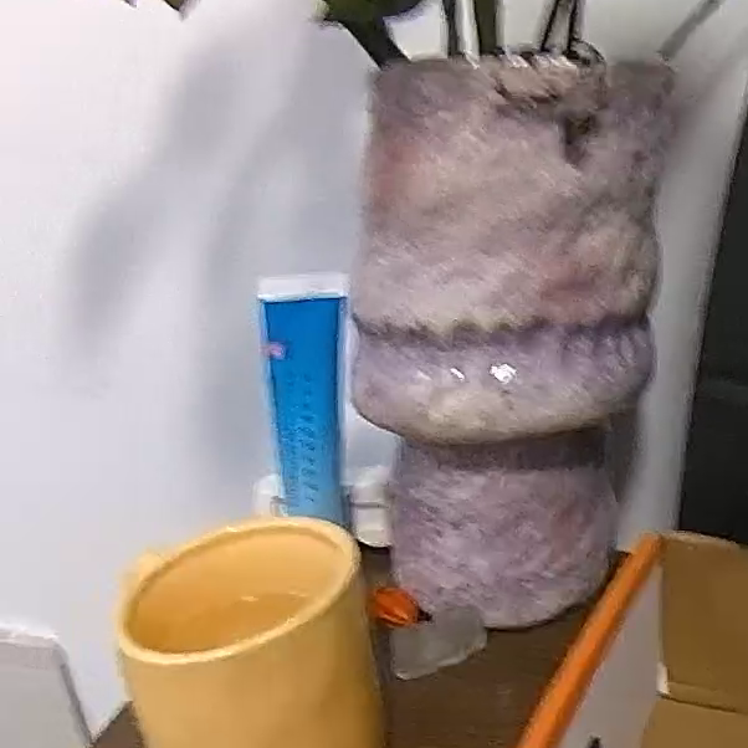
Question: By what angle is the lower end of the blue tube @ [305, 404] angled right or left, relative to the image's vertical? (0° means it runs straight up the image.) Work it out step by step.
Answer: Ends: lower [321, 537]; upper [298, 271]
Result: 5 deg right

